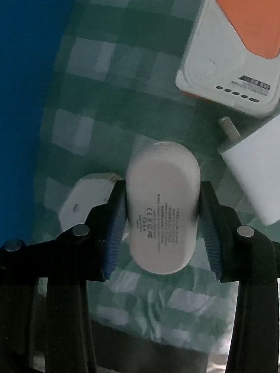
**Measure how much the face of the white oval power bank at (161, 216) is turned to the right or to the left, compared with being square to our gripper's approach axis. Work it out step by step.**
Normal (right, down, forward): x=-0.17, y=0.39, z=-0.90
Fingers: x=0.08, y=-0.47, z=0.88
Result: 5° left

